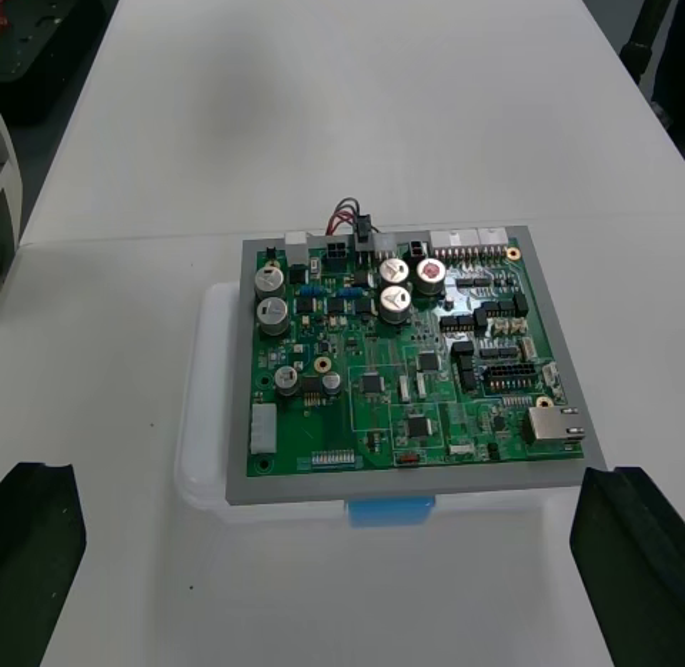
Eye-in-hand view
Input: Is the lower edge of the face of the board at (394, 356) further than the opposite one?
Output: no
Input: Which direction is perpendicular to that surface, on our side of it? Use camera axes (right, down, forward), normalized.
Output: (-0.02, -0.44, -0.90)
